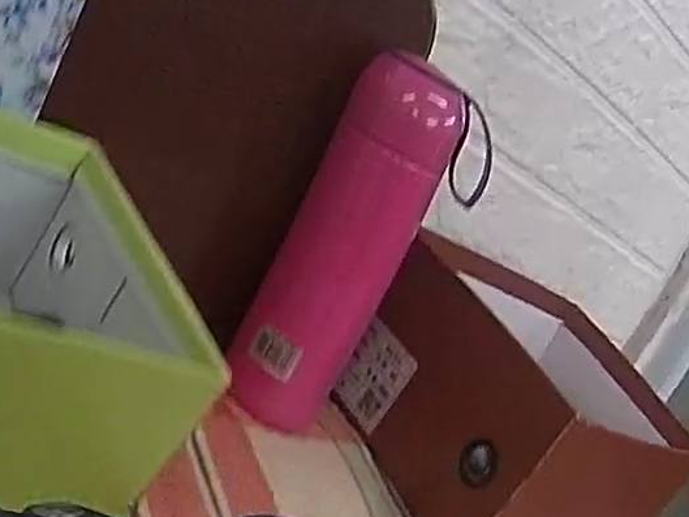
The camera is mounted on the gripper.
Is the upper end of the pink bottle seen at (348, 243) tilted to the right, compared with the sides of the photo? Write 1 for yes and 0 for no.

1

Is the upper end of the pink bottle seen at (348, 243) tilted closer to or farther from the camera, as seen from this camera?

closer

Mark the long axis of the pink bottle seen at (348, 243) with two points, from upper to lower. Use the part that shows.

(426, 63) and (255, 415)

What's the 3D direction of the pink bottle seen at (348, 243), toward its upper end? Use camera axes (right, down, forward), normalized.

x=0.47, y=-0.86, z=-0.21

